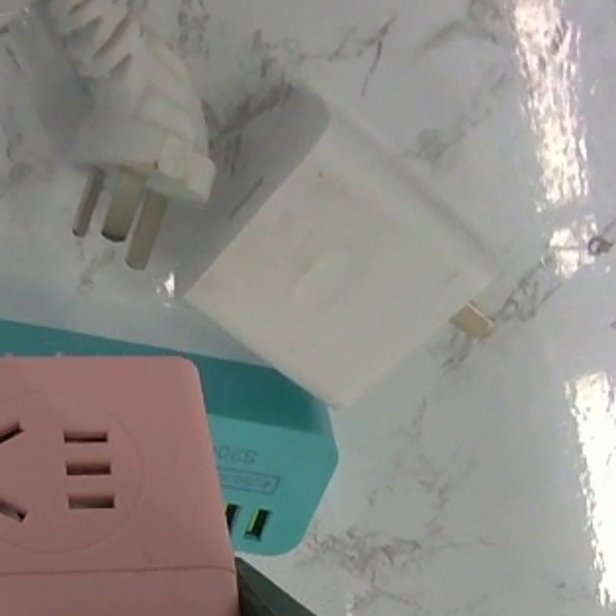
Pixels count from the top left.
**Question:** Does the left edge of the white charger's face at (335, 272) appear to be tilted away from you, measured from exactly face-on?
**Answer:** No

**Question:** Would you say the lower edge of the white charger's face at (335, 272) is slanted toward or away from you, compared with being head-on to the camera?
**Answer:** Away from me

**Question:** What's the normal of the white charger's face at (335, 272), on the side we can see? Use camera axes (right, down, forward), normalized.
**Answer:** (0.15, 0.45, -0.88)

